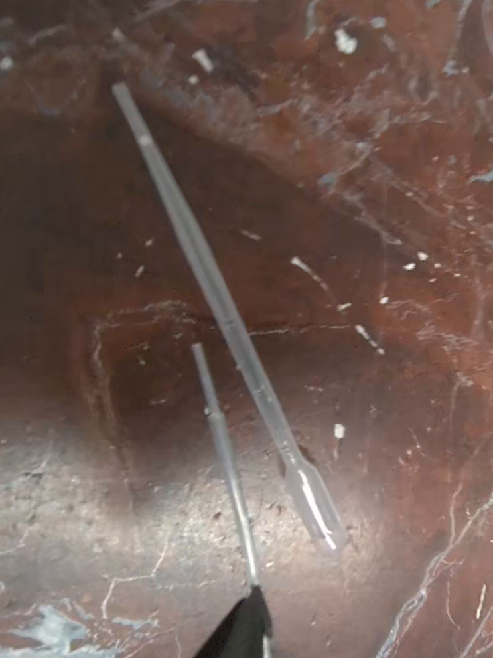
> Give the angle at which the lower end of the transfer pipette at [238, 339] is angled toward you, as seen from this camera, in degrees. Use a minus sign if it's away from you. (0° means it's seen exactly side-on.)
-13
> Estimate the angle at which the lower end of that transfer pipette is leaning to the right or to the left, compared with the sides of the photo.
25° right.
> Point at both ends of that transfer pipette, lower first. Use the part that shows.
[336, 552] and [120, 83]
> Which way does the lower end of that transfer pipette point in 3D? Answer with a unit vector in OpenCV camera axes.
[0.41, 0.90, 0.16]
